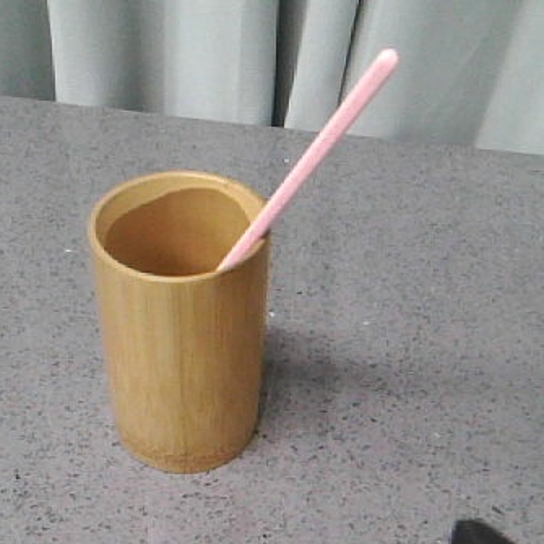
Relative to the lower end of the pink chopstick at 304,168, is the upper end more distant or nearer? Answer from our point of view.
nearer
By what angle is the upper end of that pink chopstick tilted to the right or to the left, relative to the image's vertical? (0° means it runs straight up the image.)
to the right by 38°
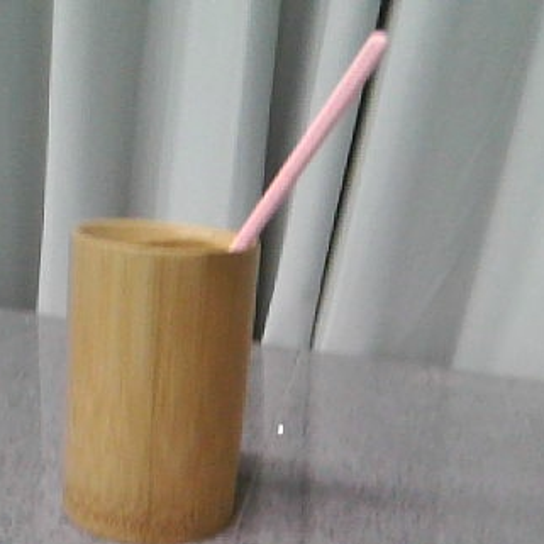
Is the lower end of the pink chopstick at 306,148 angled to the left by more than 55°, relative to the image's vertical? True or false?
false
